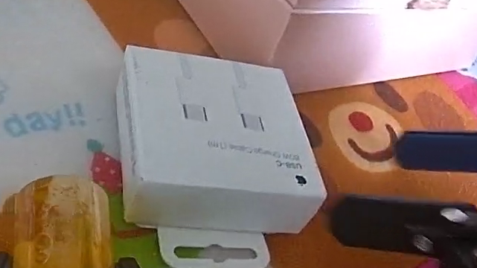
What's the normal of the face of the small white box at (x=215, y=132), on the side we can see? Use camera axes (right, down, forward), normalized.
(0.37, -0.66, -0.66)
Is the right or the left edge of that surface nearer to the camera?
the left edge
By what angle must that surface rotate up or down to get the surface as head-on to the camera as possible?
turn it down by 45°
